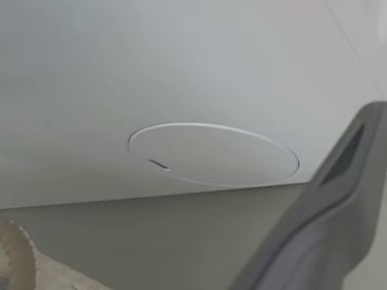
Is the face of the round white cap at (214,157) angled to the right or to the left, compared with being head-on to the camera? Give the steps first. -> Normal (right, down, forward): x=-0.23, y=0.89, z=-0.40
Result: To the left.
